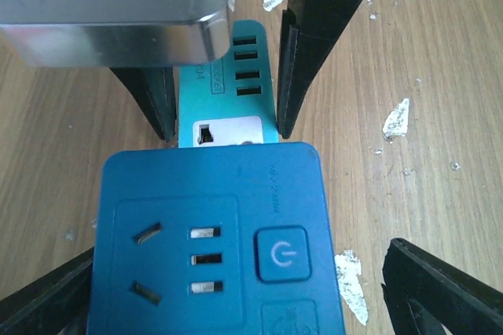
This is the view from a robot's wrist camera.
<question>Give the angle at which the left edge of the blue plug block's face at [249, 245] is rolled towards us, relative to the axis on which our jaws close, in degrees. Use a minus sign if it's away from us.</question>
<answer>1</answer>
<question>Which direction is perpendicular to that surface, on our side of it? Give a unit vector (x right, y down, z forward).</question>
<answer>(0.01, -0.29, -0.96)</answer>
